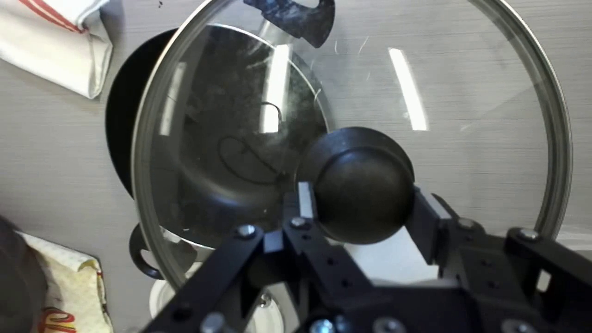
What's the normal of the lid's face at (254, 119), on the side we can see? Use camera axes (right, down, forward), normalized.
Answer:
x=-0.02, y=0.11, z=-0.99
